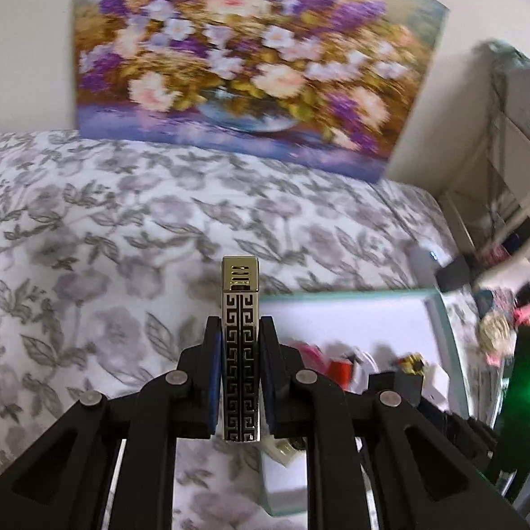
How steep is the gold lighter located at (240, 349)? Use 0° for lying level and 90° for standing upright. 16 degrees
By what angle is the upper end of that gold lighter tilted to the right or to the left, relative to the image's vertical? 2 degrees to the left
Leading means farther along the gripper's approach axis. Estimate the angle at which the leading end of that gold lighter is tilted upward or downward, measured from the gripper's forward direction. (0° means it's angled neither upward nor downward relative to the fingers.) 57 degrees upward
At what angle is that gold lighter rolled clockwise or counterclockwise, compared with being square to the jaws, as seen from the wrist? 2 degrees counterclockwise
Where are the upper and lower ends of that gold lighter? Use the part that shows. (237, 255) and (243, 441)
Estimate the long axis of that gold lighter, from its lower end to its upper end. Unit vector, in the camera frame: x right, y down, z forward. (-0.06, -0.97, 0.25)
